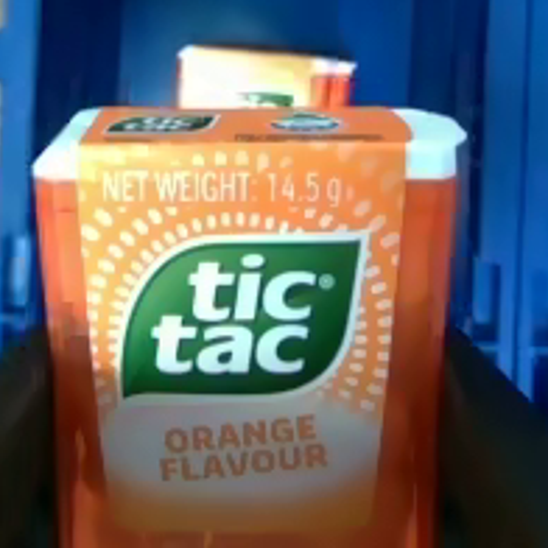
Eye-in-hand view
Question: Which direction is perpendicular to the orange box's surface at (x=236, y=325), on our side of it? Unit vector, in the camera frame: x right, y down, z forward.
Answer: x=0.03, y=0.36, z=-0.93

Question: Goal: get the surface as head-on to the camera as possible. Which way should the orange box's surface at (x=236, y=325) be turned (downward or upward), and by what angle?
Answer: Turn it upward by 24°.

